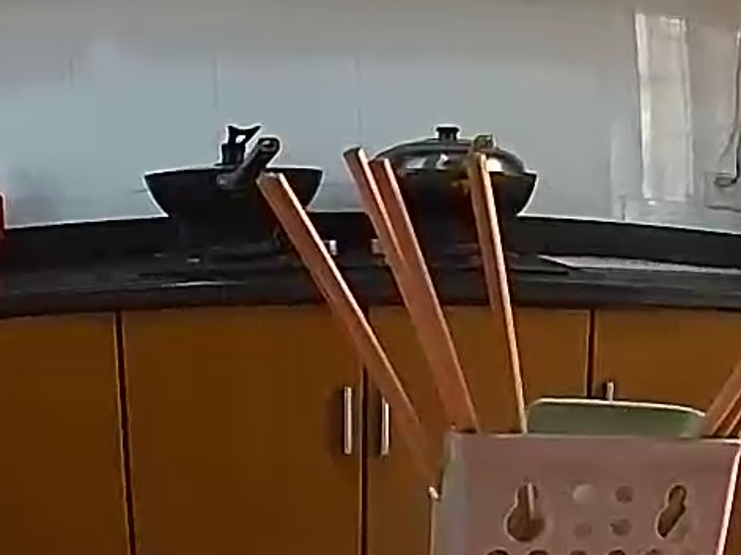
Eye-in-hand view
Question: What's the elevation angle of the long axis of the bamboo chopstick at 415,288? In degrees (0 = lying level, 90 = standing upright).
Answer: 60°

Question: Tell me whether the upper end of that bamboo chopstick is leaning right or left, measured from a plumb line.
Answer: Left

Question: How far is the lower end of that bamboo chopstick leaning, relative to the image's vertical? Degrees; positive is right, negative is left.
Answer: 20

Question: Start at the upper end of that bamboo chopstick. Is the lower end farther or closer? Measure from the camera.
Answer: Farther

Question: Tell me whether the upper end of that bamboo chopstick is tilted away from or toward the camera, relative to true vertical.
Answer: Toward

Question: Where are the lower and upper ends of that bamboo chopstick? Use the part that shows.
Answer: 467,433 and 359,144

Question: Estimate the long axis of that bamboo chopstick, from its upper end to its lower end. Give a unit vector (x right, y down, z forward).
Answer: x=0.33, y=0.85, z=0.42

